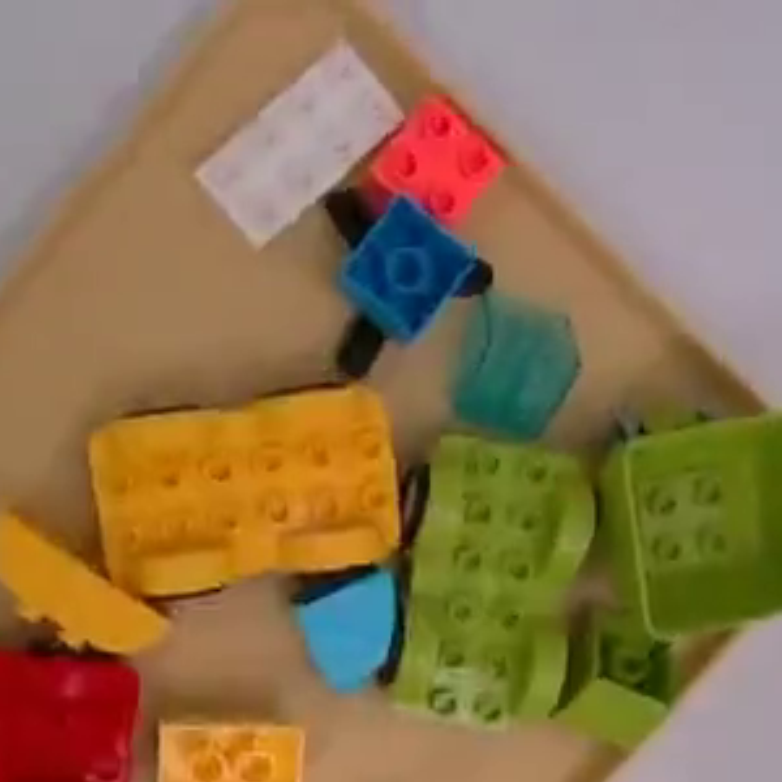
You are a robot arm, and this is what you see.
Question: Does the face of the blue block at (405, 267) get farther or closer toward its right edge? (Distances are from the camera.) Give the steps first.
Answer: Normal (right, down, forward): (0.17, 0.09, -0.98)
Result: farther

